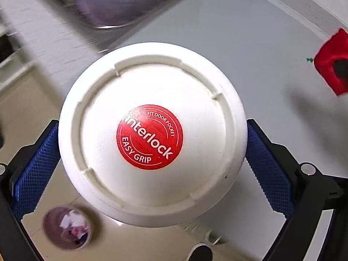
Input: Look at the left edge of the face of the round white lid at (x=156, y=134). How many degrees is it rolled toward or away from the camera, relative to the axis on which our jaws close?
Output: 3° away from the camera
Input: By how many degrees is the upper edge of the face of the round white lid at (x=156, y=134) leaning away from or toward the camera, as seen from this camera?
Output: 1° away from the camera
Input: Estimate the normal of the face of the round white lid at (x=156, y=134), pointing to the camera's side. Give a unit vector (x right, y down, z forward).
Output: [0.06, -0.03, -1.00]
